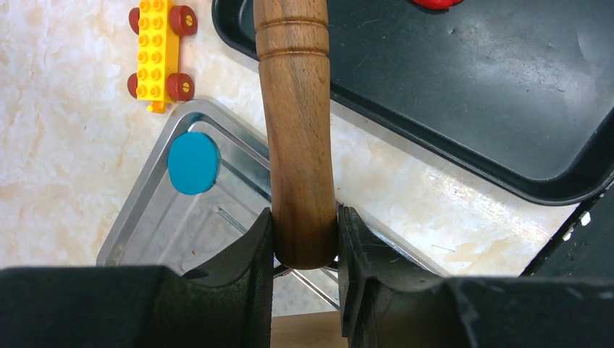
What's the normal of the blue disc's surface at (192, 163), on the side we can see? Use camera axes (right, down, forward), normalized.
(-0.27, 0.09, -0.96)
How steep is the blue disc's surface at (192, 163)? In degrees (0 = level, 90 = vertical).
1°
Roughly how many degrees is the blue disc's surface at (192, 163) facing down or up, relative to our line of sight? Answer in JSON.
{"direction": "down", "degrees": 4}
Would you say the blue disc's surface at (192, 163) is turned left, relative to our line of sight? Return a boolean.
true
